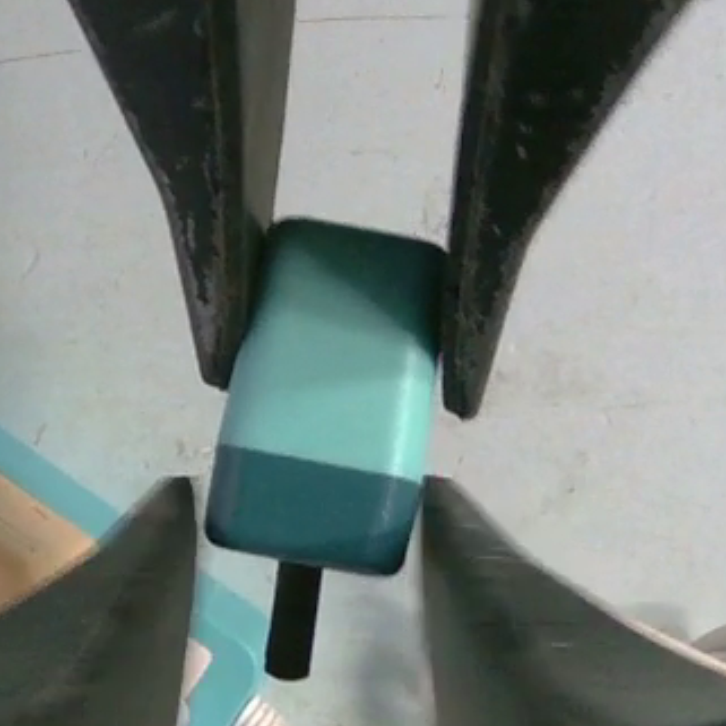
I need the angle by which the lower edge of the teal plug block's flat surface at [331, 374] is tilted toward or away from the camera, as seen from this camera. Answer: 11 degrees toward the camera
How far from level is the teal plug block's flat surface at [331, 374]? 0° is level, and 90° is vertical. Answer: 14 degrees
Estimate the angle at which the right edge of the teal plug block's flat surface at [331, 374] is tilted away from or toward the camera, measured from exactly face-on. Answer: 2 degrees away from the camera
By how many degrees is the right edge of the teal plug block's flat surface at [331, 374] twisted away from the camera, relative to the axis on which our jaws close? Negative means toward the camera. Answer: 2
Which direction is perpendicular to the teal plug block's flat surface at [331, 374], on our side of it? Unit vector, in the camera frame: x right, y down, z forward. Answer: [0.07, -0.19, -0.98]
